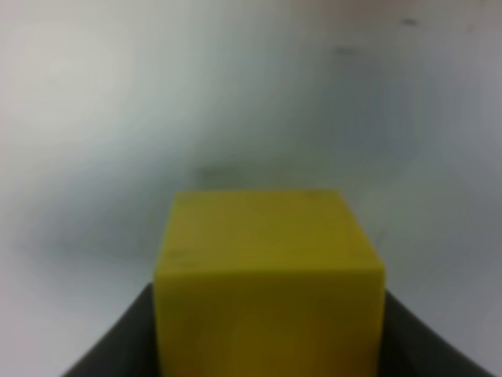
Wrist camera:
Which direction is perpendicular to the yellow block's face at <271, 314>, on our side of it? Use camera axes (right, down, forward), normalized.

x=0.15, y=0.30, z=-0.94

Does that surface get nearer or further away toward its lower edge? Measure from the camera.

further away

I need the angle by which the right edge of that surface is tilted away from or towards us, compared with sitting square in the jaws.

5° away

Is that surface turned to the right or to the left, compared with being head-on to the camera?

right

